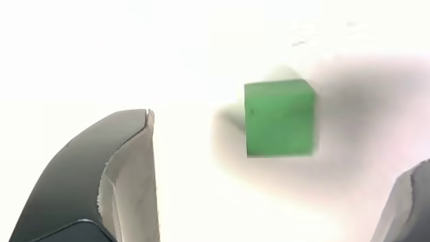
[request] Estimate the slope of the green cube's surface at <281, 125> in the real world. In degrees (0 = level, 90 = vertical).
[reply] 5 deg.
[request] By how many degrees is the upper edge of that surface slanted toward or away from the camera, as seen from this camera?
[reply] 19 deg toward.
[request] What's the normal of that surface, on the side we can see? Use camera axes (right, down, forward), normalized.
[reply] [0.01, 0.30, -0.95]
